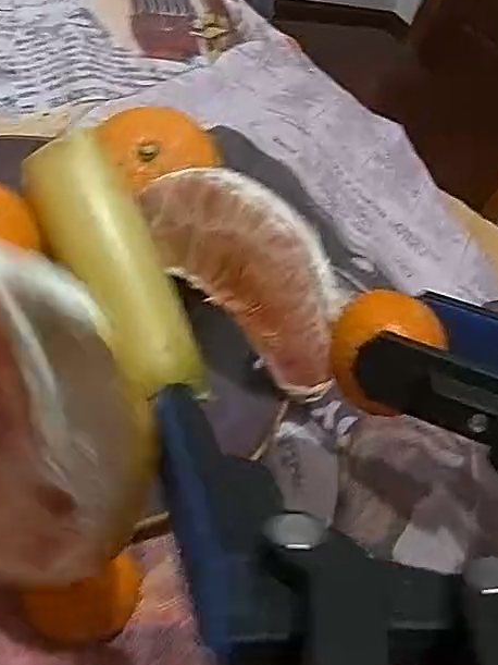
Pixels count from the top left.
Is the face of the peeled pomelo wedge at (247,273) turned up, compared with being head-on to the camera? no
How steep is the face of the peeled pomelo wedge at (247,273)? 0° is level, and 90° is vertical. 64°
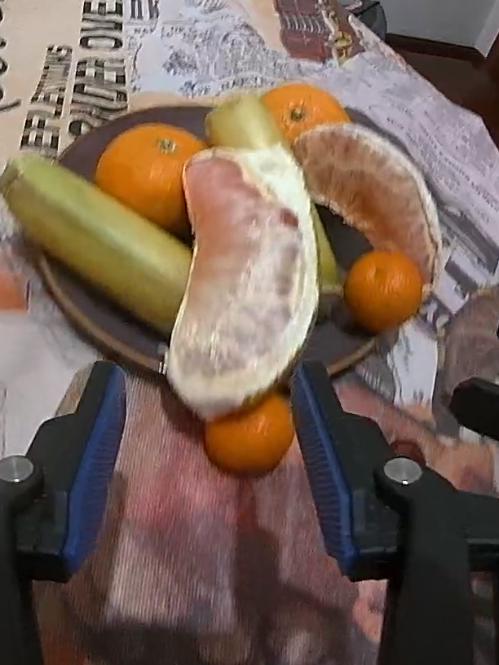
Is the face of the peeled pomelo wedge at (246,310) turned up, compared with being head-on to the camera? yes
